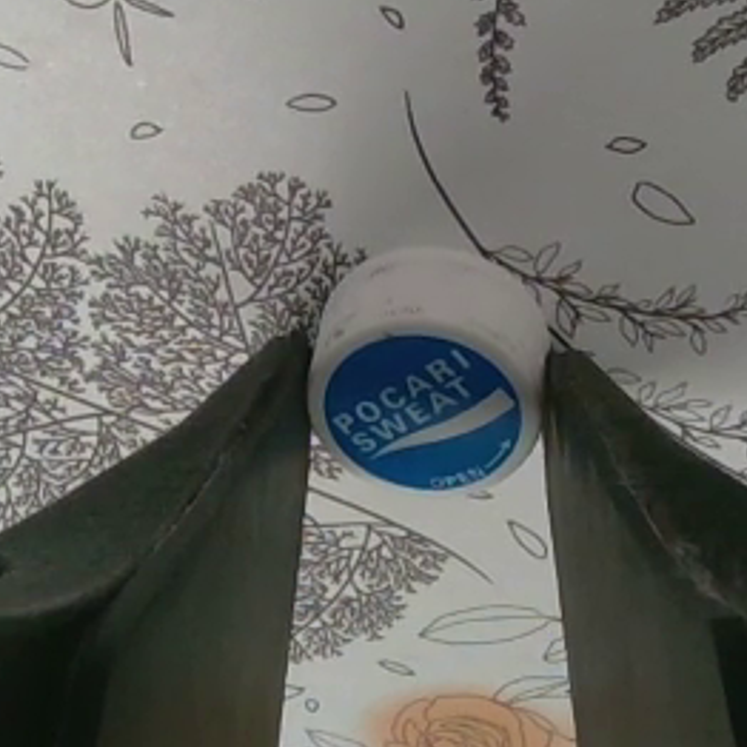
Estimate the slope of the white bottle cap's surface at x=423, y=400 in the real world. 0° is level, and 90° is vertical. 3 degrees.
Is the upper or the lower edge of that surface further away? Lower.
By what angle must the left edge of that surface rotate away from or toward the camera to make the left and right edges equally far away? Turn it 4 degrees toward the camera.
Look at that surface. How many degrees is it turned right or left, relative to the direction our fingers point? 2 degrees left.
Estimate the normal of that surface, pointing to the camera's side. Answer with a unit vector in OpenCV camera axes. x=-0.09, y=0.61, z=-0.79
